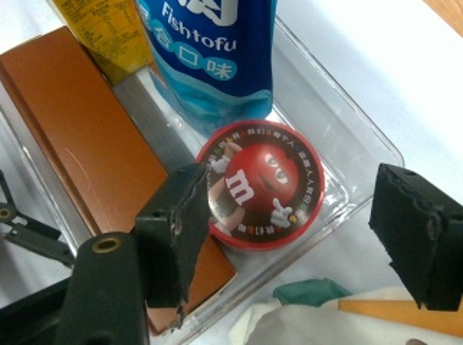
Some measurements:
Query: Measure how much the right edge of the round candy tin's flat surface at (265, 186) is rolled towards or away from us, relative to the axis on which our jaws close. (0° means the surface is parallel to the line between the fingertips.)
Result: Away by 1°.
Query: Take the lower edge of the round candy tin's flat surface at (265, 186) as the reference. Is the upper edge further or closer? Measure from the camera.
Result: Further.
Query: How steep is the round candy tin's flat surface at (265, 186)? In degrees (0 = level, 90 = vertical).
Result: 5°.
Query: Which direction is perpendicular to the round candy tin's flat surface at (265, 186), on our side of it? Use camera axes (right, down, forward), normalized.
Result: [-0.06, -0.22, -0.97]
